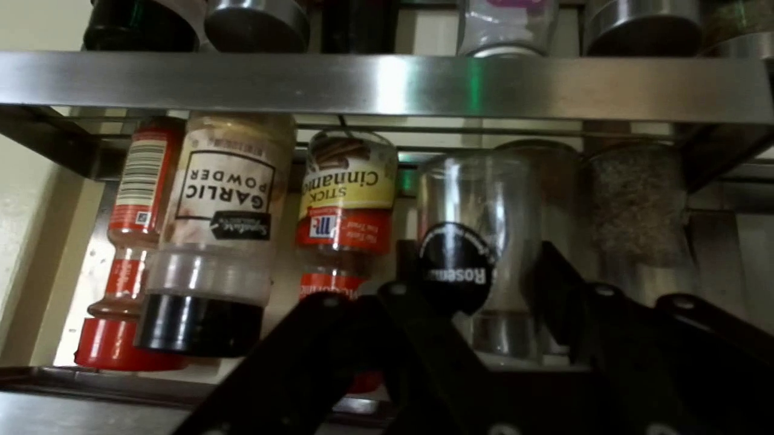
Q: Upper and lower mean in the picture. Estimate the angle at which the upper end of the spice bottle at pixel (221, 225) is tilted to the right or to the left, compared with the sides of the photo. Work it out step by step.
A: Ends: upper (249, 102); lower (191, 355)
Result: To the right by 13°
